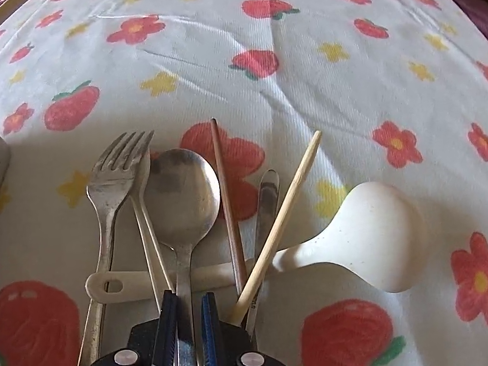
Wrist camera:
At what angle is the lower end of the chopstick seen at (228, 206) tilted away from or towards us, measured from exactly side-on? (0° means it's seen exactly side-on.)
28° towards.

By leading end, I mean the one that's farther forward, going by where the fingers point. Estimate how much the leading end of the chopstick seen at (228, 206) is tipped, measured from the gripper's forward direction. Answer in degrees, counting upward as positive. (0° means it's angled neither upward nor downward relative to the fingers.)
53

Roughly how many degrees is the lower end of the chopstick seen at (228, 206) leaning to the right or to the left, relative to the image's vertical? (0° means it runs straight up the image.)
11° right.

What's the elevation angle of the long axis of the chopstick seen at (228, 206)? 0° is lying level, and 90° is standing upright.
0°.

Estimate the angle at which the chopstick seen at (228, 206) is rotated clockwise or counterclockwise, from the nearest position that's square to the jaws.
8° CCW.

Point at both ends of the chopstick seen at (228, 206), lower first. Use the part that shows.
(243, 295) and (210, 118)

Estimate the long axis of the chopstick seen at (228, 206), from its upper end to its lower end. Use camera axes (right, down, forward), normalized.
(0.19, 0.85, -0.48)

